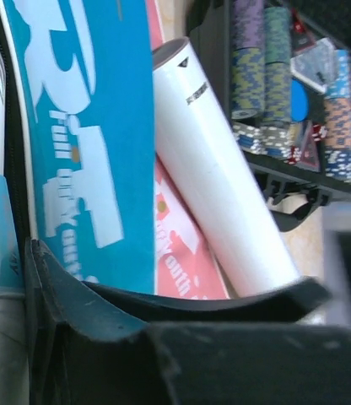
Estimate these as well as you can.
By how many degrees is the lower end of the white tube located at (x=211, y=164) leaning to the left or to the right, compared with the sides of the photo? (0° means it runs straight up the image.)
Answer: 25 deg to the right
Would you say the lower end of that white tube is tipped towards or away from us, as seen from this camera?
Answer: away from us
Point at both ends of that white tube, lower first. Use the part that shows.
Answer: (x=269, y=291) and (x=155, y=48)
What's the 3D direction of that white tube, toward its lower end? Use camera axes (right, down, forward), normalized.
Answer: (0.36, 0.75, 0.56)
